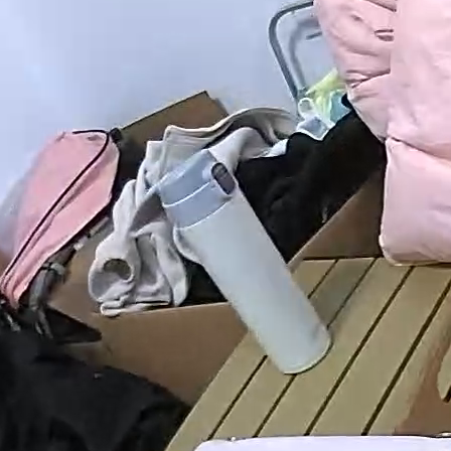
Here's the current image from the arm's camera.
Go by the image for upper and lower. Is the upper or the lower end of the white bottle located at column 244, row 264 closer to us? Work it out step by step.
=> Ends: upper column 175, row 166; lower column 315, row 362
Axis, lower to upper (right, down, forward): (-0.54, -0.77, -0.34)
Result: Upper.
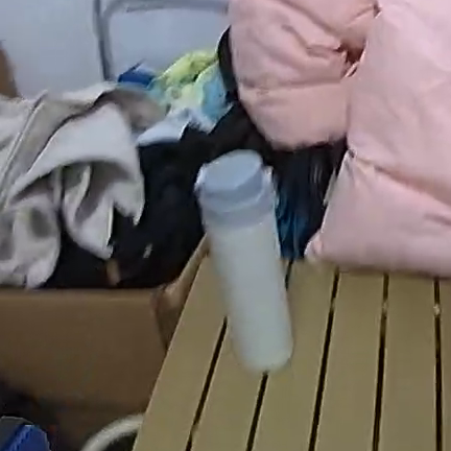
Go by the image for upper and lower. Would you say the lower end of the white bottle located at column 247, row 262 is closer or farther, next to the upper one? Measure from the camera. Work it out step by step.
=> Ends: lower column 268, row 373; upper column 228, row 151
Axis, upper to lower (right, down, forward): (0.16, 0.81, 0.57)
Result: Farther.
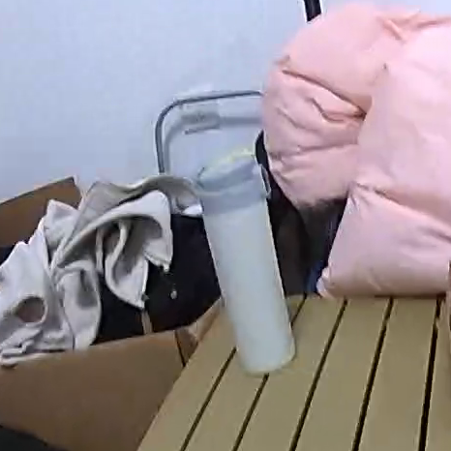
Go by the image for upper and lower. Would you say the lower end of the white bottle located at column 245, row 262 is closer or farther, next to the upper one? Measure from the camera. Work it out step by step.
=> Ends: lower column 272, row 370; upper column 222, row 154
Axis, upper to lower (right, down, forward): (0.25, 0.92, 0.30)
Result: Farther.
